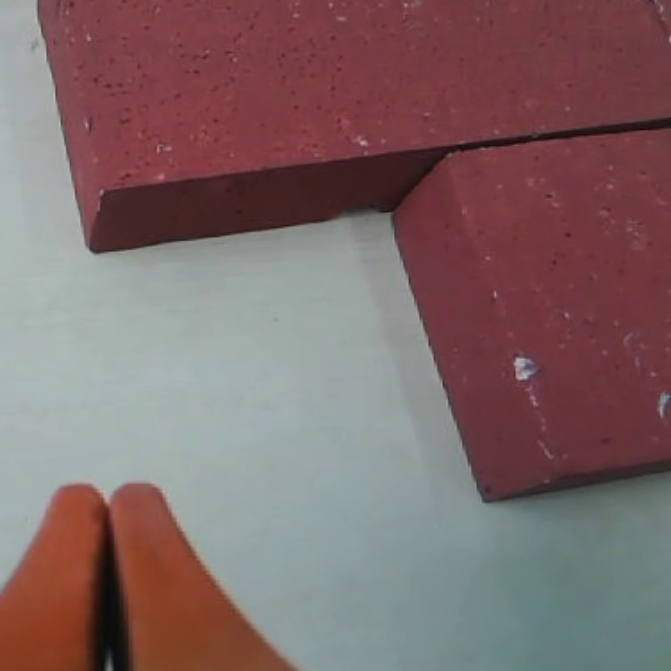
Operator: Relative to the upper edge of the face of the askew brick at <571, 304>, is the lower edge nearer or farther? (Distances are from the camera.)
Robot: Nearer
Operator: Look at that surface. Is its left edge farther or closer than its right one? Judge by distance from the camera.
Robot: Closer
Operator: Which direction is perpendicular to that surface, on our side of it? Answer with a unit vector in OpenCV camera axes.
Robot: (0.31, -0.35, -0.88)
